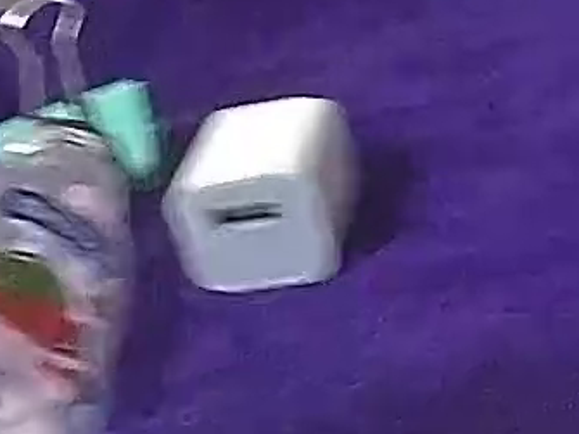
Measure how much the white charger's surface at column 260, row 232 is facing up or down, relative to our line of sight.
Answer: 31° down.
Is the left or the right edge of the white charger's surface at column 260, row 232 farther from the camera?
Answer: Left.
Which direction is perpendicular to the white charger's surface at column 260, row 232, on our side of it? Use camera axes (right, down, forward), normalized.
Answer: x=-0.19, y=0.49, z=-0.85
